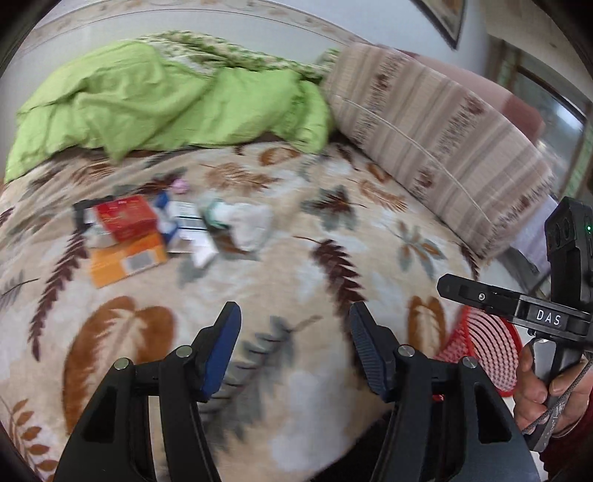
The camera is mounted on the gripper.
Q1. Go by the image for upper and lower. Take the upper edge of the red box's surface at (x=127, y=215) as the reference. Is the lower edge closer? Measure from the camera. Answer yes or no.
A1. Yes

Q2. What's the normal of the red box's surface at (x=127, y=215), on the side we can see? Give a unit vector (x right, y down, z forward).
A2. [0.53, -0.69, -0.50]

